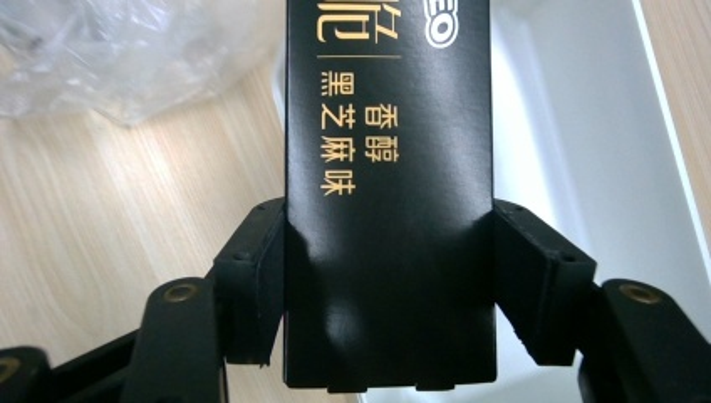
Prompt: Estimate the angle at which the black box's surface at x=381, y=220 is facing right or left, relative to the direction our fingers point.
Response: 3° right

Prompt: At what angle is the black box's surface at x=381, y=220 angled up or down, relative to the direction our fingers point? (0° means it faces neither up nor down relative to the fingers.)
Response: 20° up

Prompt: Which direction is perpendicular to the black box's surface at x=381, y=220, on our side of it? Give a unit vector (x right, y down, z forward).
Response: x=0.06, y=-0.04, z=-1.00

